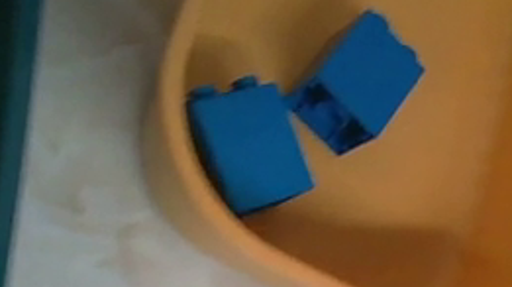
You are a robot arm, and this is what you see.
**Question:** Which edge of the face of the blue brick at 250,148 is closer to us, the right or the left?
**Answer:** the left edge

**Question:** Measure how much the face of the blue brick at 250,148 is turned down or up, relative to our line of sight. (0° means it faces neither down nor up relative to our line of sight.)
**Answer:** 16 deg up

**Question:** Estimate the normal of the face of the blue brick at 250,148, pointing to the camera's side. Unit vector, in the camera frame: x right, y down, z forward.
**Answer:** (0.37, -0.26, -0.89)

